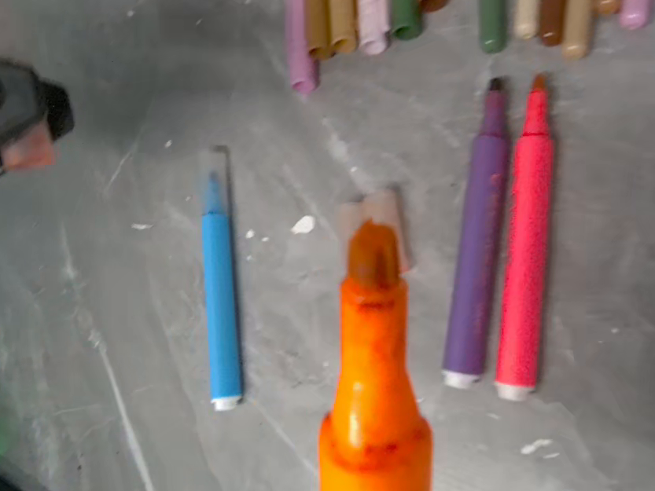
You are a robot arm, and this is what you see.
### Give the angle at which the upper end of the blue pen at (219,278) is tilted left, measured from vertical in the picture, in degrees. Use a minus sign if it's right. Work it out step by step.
Ends: upper (213,147); lower (226,410)
Result: 3

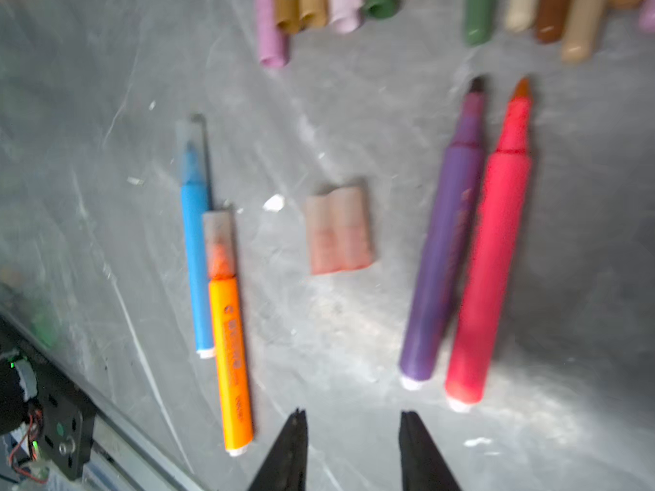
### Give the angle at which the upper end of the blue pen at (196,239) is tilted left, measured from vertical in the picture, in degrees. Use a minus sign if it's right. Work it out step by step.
Ends: upper (190,115); lower (203,359)
Result: 3

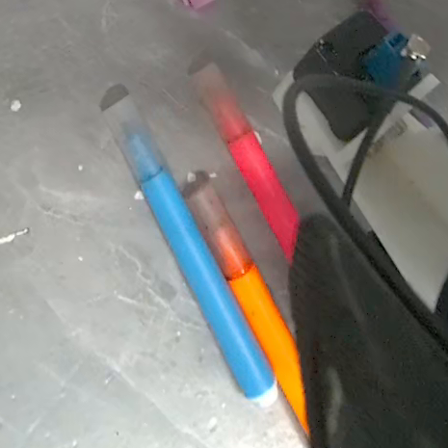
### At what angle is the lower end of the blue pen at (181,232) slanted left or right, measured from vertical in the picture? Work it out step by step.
Ends: lower (268,405); upper (110,88)
Result: right by 27°

